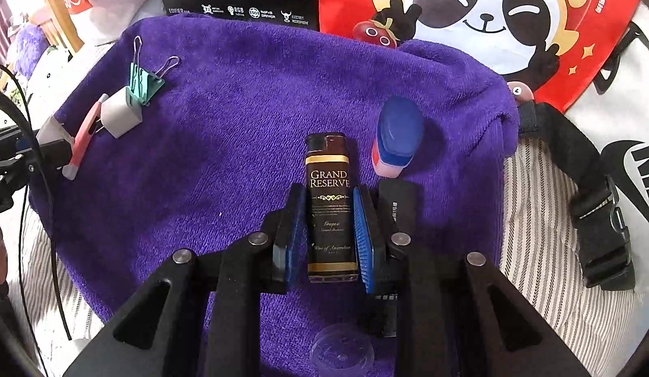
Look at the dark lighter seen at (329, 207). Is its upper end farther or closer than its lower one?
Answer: farther
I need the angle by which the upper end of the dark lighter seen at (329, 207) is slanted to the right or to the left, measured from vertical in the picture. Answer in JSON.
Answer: {"direction": "left", "degrees": 4}
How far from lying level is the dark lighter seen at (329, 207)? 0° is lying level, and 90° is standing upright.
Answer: 0°
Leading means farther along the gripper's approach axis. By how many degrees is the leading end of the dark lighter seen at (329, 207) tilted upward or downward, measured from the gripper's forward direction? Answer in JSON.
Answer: {"direction": "up", "degrees": 41}
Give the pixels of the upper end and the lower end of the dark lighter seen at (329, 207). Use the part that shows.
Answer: (324, 132) and (334, 282)
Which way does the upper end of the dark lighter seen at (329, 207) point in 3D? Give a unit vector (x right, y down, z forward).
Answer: x=-0.05, y=-0.94, z=0.34
